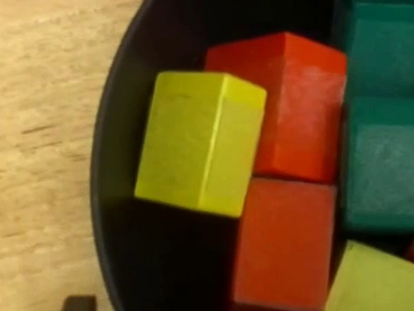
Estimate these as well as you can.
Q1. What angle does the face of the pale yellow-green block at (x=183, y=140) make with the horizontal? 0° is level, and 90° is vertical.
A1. 41 degrees

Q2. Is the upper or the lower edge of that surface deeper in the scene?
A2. upper

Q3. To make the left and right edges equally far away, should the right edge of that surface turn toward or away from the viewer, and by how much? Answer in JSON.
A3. {"turn": "away", "degrees": 42}

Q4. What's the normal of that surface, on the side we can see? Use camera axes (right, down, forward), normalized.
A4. [-0.63, -0.21, -0.75]

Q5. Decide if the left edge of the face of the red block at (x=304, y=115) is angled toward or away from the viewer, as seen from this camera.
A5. toward

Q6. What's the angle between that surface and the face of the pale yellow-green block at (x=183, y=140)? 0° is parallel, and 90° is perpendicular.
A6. 69 degrees

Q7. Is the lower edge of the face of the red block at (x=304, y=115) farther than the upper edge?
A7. no

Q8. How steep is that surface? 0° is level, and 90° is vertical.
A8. 27 degrees

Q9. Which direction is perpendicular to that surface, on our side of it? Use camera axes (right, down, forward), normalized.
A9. [0.49, -0.10, -0.87]

